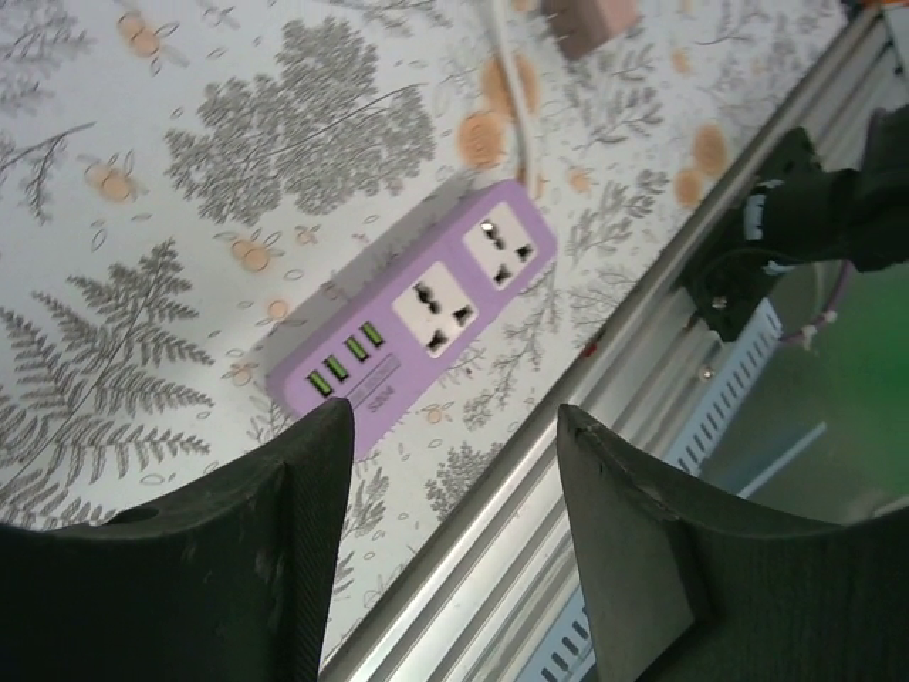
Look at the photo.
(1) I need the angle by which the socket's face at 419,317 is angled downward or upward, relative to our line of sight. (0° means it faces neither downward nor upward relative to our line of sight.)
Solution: 3 degrees upward
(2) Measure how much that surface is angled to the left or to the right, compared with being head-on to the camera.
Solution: 27 degrees to the right
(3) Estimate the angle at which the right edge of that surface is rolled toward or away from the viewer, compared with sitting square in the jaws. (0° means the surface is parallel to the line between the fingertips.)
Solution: 31 degrees away from the viewer
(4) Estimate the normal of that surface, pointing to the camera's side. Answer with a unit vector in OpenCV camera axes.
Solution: x=0.51, y=-0.01, z=-0.86
